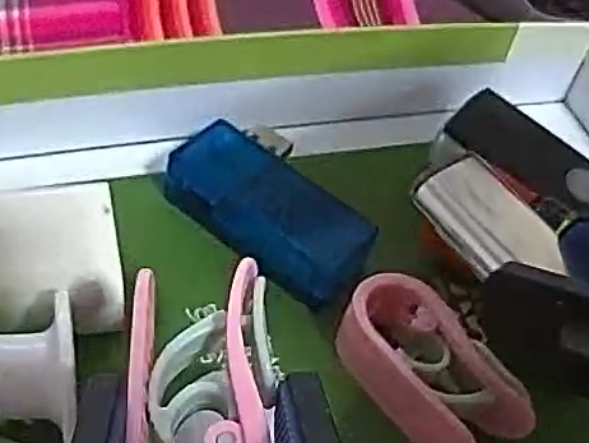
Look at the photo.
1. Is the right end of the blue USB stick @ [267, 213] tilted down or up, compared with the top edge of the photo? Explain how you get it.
Ends: right [359, 281]; left [175, 144]
Result: down
